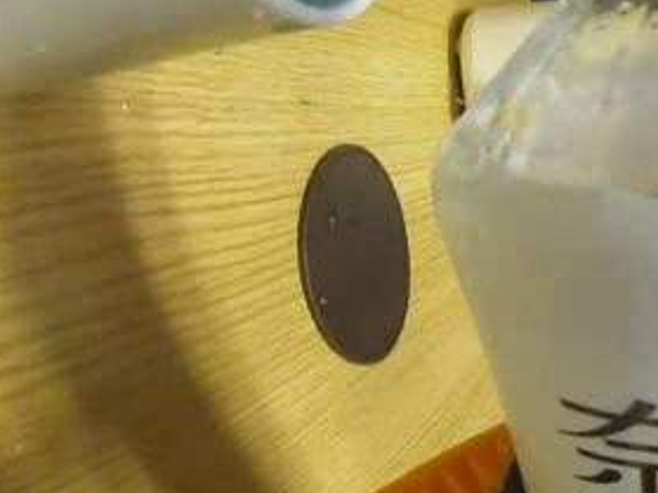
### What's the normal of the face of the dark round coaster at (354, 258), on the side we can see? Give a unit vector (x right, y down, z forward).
[0.87, -0.06, -0.49]

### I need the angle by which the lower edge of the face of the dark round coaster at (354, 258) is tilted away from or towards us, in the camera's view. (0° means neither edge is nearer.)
7 deg towards us

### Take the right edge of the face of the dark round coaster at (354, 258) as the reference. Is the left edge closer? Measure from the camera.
yes

